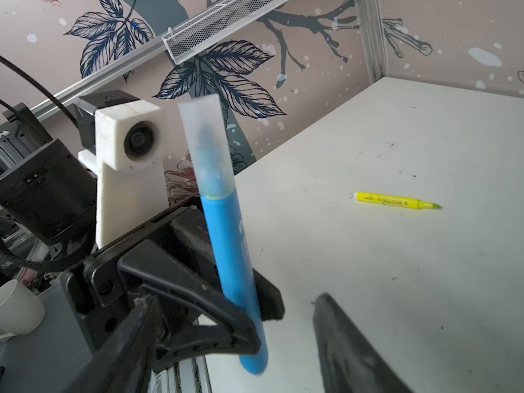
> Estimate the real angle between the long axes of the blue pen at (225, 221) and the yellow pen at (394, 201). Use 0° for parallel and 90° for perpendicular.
88°.
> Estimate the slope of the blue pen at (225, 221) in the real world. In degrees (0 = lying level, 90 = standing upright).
73°.
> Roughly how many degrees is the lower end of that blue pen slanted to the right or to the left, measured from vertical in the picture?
14° to the right.
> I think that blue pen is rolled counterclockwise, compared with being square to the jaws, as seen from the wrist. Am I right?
Yes.
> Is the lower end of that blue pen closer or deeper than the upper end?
Deeper.
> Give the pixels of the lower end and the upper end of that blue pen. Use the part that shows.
(264, 372) and (194, 98)
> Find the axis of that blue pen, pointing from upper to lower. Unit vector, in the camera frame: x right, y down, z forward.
[0.17, 0.86, 0.48]
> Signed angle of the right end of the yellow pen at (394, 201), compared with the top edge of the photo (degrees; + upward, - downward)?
-8
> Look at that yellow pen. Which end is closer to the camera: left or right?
The right end.
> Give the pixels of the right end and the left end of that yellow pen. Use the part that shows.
(440, 207) and (354, 195)
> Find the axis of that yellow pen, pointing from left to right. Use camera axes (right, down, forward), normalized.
[0.80, 0.13, -0.59]
